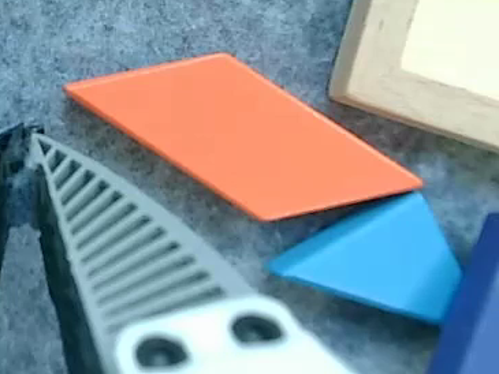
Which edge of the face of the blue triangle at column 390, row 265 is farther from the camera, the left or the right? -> Right.
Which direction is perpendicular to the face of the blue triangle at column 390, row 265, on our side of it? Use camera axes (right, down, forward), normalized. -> (0.31, 0.04, -0.95)
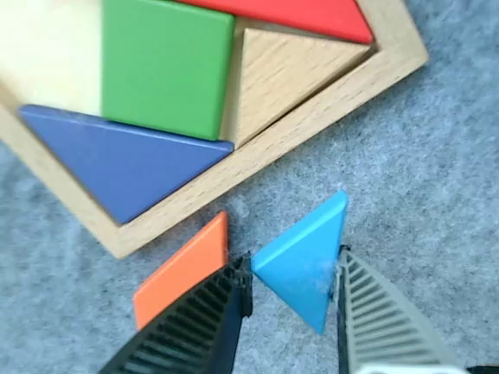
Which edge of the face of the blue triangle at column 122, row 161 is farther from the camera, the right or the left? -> Left.
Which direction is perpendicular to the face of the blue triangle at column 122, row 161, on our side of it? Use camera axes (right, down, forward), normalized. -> (-0.11, 0.38, -0.92)
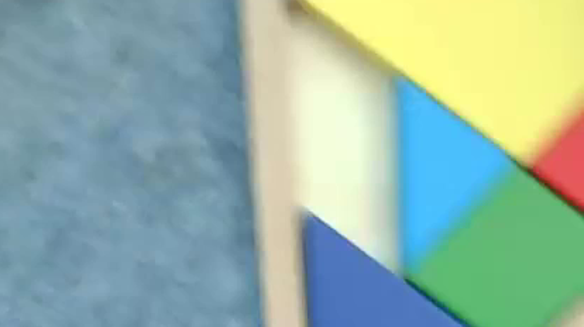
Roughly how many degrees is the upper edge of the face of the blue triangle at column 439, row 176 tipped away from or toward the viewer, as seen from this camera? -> Away by 2 degrees.
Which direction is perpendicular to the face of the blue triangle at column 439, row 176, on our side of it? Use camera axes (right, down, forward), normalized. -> (0.03, -0.07, -1.00)
